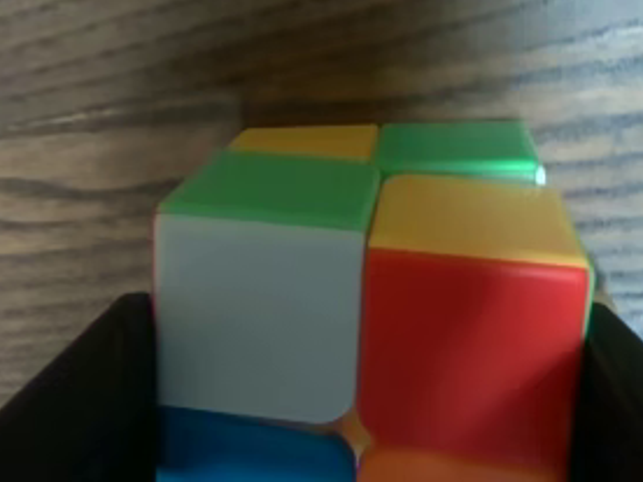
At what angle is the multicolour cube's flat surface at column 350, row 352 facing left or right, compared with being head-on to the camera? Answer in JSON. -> {"direction": "left", "degrees": 9}
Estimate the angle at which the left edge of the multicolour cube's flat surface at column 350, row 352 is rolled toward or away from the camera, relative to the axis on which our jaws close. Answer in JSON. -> {"direction": "away", "degrees": 6}
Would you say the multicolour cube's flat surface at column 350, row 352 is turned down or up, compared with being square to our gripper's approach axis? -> Up.
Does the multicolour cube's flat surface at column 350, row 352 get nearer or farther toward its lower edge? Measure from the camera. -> Farther.
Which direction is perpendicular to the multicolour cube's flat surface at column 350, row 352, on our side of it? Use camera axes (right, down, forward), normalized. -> x=-0.18, y=0.35, z=-0.92
